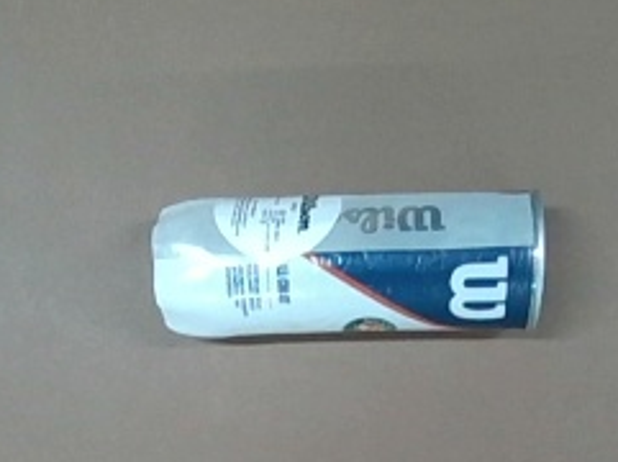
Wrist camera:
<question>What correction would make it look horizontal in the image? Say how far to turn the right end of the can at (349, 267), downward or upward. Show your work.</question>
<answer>Ends: right (544, 269); left (153, 265)
Result: turn it upward by 1°</answer>
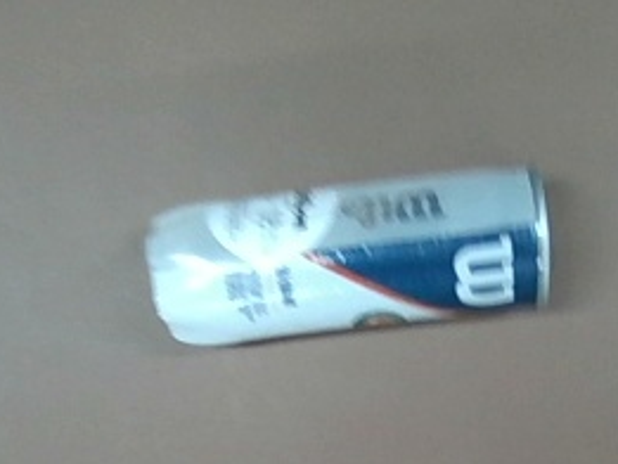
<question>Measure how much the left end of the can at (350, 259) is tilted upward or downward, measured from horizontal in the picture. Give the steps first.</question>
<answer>Ends: left (151, 283); right (549, 235)
Result: downward by 7°</answer>
